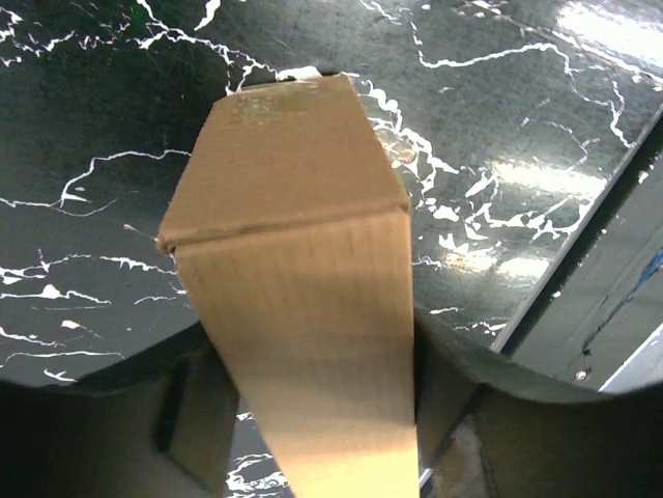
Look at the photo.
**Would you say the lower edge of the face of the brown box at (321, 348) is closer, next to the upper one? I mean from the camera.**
No

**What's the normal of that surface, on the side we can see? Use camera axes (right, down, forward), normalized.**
(0.08, 0.60, -0.80)

